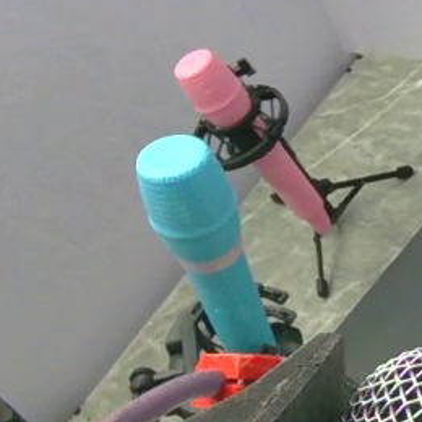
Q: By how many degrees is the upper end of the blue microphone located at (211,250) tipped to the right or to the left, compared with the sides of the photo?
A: Left by 23°
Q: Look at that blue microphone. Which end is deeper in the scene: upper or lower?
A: Lower
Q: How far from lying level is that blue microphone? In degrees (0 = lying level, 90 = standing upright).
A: 72°
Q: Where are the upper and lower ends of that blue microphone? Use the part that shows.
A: (163,137) and (258,358)
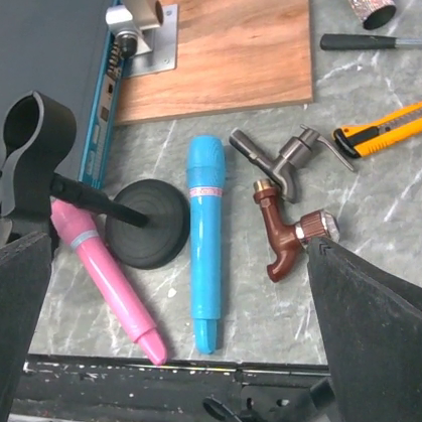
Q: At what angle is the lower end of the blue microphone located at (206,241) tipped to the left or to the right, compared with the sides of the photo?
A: 0°
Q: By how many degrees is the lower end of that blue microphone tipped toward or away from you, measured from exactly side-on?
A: Toward by 4°
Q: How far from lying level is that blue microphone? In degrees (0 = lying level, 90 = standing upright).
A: 5°
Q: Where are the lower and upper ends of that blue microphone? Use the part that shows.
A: (206,353) and (206,135)
